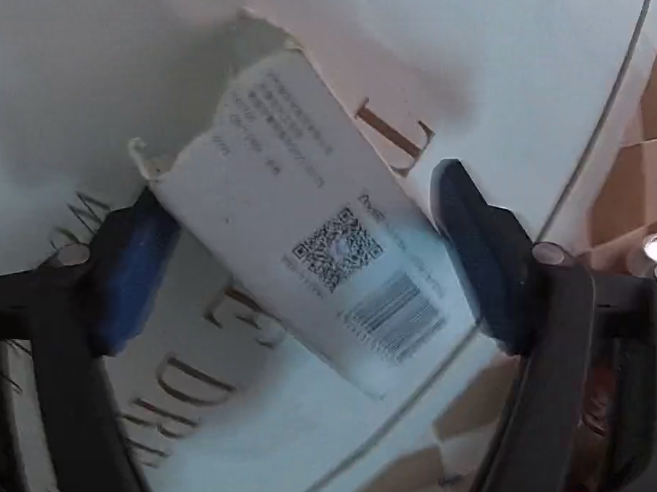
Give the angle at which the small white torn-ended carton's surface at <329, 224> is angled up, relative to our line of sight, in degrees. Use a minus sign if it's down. -20
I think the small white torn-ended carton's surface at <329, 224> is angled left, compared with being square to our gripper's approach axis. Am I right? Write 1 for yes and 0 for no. 0
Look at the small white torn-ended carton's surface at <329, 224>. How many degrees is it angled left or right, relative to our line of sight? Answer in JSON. {"direction": "right", "degrees": 18}
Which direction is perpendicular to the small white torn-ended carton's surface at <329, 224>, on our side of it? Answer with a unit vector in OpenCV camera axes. x=0.29, y=0.38, z=-0.88
